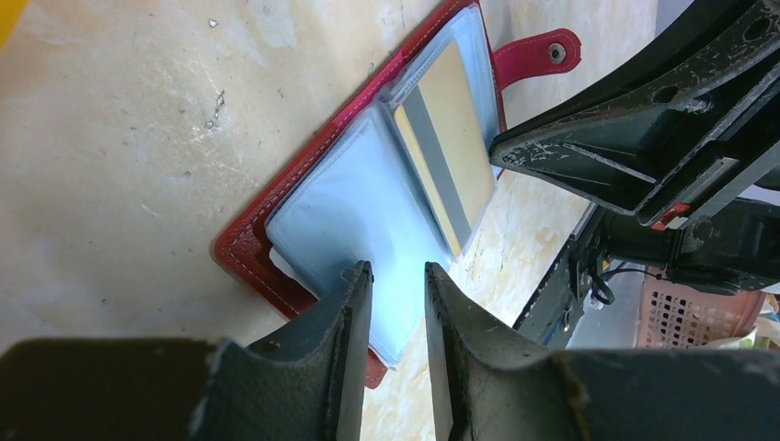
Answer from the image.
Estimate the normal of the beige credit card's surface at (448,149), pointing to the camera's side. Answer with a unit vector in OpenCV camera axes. (0.77, 0.13, -0.63)
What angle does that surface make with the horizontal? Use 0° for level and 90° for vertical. 3 degrees
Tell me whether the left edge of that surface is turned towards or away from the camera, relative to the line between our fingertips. Towards
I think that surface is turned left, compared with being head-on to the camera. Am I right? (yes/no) No
